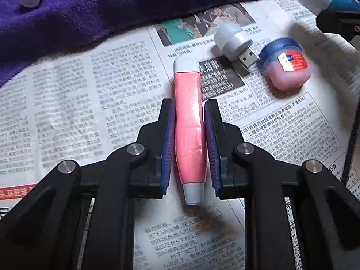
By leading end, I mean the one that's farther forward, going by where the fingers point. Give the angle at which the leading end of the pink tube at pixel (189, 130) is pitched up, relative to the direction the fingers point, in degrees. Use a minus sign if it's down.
41
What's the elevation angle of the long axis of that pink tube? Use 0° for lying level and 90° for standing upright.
5°
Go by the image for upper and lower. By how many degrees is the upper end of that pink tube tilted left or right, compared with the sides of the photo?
Left by 4°
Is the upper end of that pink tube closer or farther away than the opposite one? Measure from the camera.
Farther away
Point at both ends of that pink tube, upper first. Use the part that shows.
(184, 56) and (194, 204)
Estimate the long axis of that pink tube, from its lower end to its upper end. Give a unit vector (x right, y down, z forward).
[-0.05, -0.98, 0.20]
